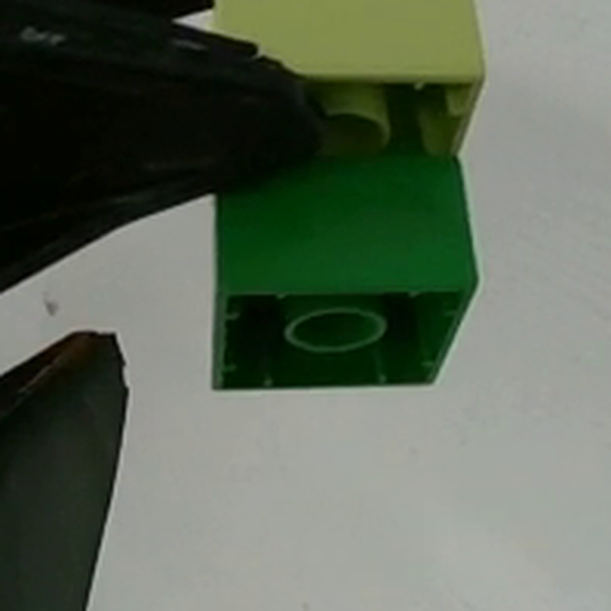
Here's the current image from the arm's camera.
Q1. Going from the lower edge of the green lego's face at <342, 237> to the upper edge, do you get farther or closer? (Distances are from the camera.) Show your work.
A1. Normal (right, down, forward): (0.03, -0.34, -0.94)
Result: Farther.

